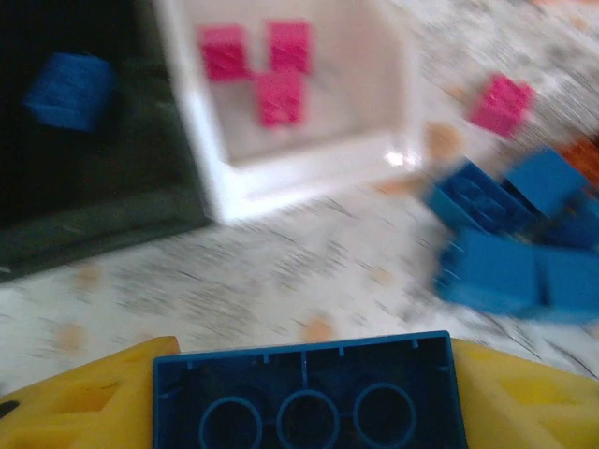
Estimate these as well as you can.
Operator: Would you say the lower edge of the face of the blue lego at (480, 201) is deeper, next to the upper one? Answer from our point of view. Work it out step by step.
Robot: Normal (right, down, forward): x=-0.07, y=-0.36, z=-0.93
Result: Nope
